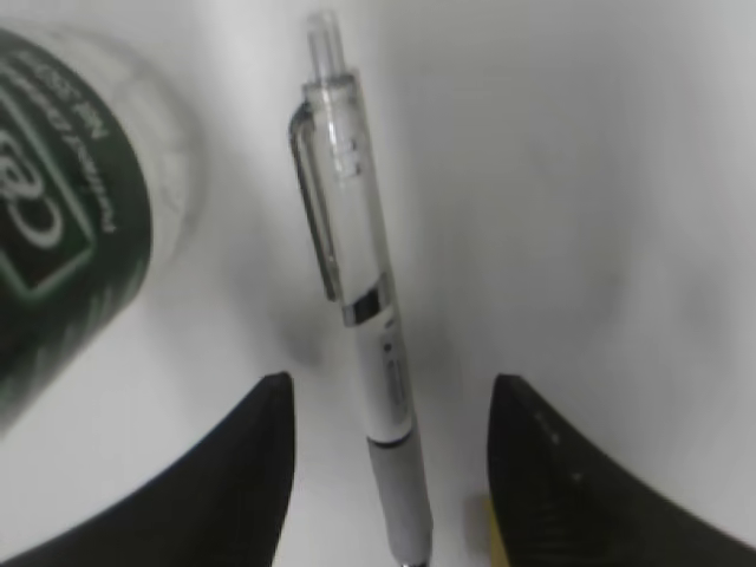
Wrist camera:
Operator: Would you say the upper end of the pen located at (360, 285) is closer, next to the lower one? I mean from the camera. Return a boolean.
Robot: True
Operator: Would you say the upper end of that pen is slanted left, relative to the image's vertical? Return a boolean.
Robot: True
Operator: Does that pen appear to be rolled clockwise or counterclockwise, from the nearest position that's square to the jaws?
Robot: Counterclockwise
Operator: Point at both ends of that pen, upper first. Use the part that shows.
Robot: (305, 14) and (418, 566)
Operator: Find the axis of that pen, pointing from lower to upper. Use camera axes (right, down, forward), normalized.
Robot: (-0.18, -0.91, -0.38)
